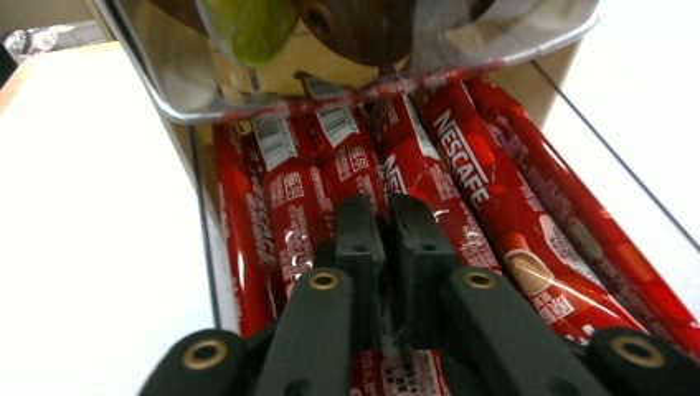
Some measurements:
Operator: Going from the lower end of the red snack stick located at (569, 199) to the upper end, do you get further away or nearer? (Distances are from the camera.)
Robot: further away
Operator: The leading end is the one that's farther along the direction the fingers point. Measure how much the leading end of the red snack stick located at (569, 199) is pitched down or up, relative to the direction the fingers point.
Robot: 40 deg up
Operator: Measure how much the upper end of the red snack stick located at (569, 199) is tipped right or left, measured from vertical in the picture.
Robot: 38 deg left
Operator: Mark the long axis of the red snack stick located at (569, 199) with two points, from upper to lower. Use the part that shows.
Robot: (473, 77) and (698, 362)
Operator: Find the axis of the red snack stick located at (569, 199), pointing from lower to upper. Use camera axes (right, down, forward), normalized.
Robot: (-0.31, -0.80, 0.52)
